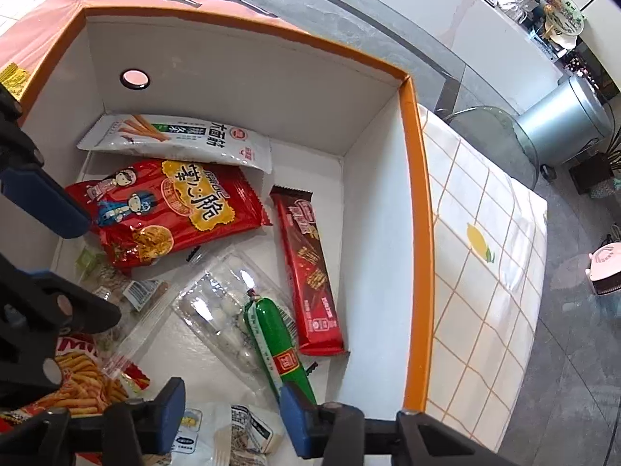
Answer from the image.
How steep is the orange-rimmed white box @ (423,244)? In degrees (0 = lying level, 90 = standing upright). 0°
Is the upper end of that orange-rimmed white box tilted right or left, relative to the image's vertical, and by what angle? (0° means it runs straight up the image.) Left by 2°
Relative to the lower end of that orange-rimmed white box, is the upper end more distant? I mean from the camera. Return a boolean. True
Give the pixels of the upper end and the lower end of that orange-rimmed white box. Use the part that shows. (402,78) and (414,411)
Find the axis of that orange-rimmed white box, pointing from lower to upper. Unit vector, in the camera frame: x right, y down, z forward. [0.07, -0.92, 0.39]
